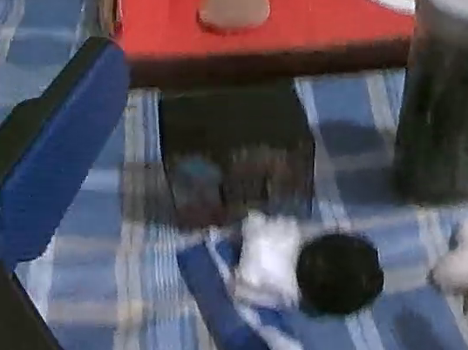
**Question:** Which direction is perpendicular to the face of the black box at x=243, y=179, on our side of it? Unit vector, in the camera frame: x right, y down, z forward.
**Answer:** (0.14, 0.77, -0.62)

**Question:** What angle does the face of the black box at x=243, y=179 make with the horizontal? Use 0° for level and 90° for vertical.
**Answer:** 89°

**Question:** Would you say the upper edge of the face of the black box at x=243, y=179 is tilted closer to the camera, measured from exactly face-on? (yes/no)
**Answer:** yes

